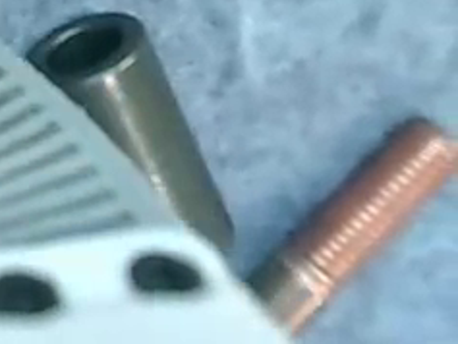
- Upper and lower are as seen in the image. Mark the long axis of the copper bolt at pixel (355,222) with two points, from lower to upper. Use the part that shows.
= (270,313) and (441,128)
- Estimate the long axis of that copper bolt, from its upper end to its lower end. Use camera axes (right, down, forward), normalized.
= (-0.67, 0.74, 0.03)
